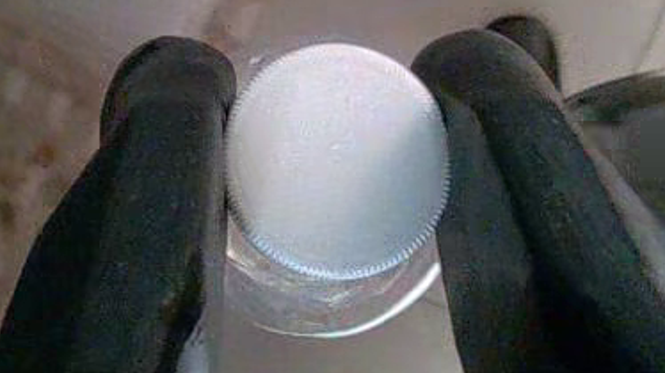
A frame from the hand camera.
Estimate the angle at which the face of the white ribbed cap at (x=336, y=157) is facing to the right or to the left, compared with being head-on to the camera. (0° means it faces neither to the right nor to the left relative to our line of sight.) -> 2° right
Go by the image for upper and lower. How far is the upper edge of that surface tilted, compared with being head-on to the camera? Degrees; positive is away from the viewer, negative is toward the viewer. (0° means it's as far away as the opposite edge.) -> 4
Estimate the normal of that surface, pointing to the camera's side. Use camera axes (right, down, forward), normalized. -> x=0.03, y=-0.03, z=-1.00
